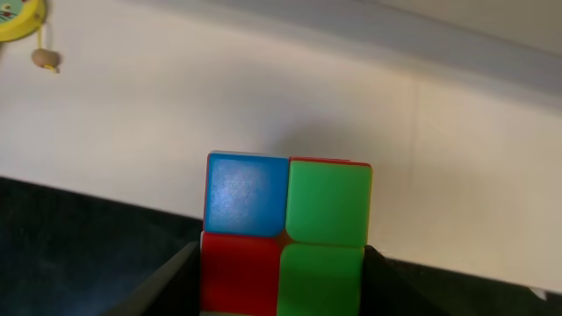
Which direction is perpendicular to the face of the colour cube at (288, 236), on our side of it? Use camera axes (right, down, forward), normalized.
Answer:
[-0.02, -0.04, -1.00]
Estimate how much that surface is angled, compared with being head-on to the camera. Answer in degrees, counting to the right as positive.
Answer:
0
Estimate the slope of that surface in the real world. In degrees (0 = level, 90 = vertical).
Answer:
18°
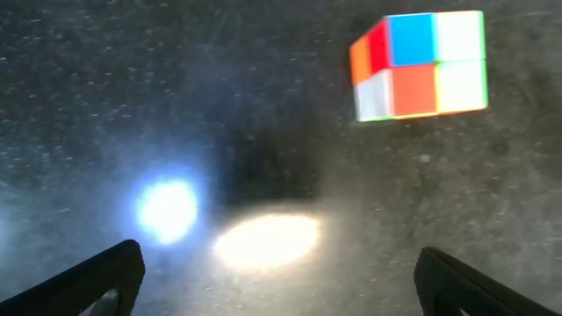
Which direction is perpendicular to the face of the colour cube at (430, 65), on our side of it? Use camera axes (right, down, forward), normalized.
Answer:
[0.09, 0.07, -0.99]
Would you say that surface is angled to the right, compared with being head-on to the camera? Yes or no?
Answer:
yes
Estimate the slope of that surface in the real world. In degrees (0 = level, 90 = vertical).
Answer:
0°
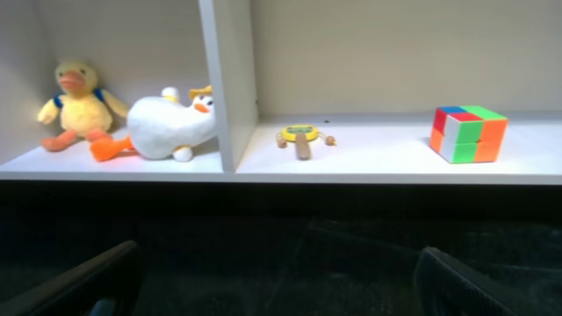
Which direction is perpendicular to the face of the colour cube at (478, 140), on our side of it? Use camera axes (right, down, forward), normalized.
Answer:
[0.00, 0.48, -0.88]
